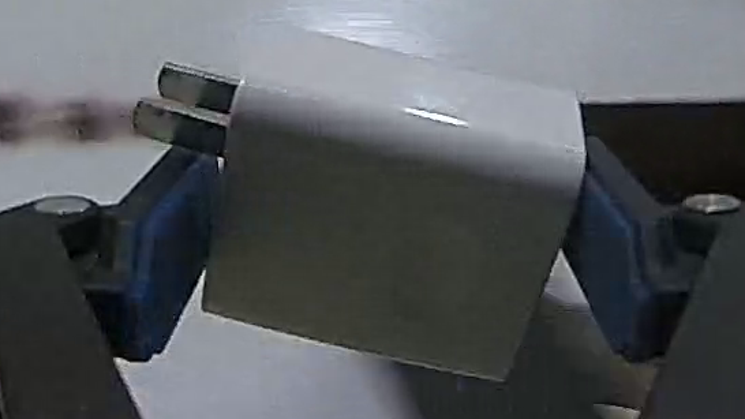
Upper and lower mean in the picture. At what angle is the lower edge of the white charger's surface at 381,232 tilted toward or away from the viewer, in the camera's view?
Away by 33 degrees
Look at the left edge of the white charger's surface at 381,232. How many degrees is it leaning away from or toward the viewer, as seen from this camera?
Away by 7 degrees
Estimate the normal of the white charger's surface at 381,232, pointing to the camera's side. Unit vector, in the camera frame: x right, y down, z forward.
[-0.11, 0.52, -0.85]
